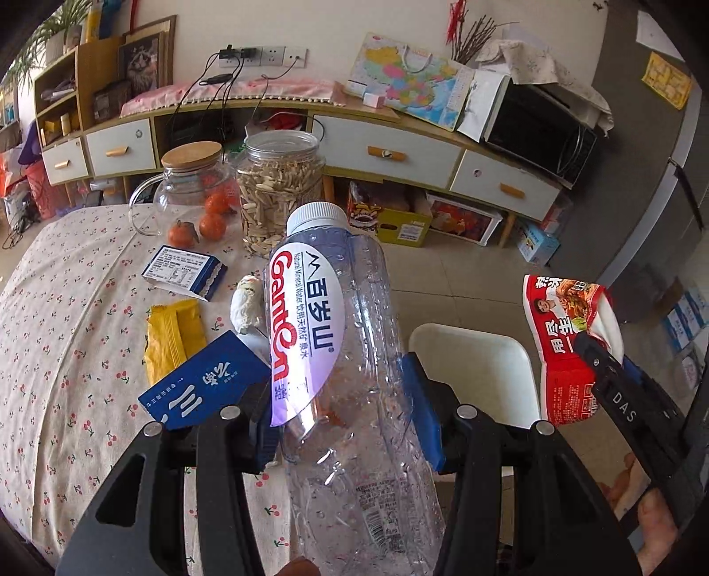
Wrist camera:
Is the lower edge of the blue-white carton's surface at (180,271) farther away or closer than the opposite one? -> closer
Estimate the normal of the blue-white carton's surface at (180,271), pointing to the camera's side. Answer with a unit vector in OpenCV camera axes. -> (0.17, -0.61, -0.77)
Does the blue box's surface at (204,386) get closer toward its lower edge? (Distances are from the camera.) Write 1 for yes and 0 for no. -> 1
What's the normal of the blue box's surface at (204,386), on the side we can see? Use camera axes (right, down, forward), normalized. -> (0.35, -0.69, -0.63)
